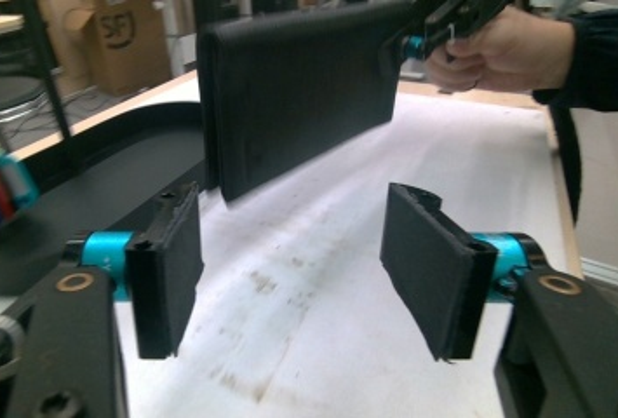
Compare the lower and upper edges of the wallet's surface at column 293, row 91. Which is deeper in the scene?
the lower edge
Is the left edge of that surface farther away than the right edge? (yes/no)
no
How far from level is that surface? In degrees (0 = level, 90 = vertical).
86 deg
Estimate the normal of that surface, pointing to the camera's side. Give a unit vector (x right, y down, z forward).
x=0.76, y=0.34, z=-0.55
